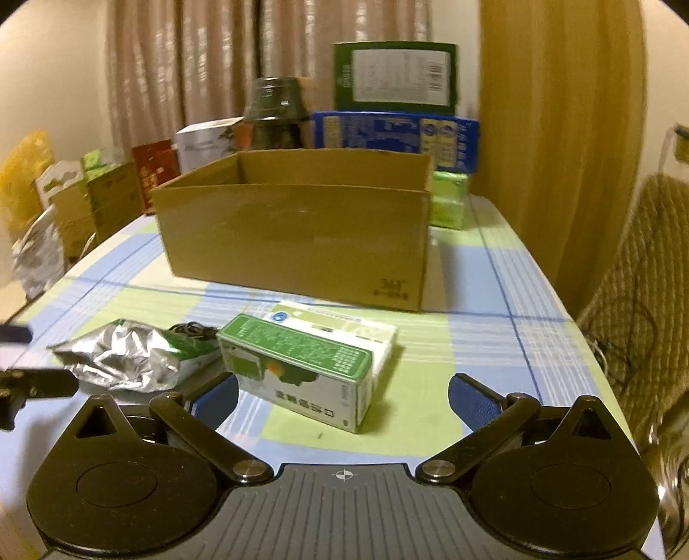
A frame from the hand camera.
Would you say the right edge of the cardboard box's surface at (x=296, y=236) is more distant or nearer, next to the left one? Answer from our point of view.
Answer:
Nearer
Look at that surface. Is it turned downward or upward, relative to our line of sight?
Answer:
Down
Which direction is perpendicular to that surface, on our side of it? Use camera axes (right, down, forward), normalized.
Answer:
[-0.27, 0.53, -0.80]
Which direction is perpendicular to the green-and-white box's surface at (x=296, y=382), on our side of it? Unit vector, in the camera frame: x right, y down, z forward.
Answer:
[-0.40, 0.42, -0.81]
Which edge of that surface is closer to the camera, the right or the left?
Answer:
Right
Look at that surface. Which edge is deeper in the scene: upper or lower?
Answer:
Lower
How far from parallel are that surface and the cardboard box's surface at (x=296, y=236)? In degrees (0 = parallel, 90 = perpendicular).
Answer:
10 degrees
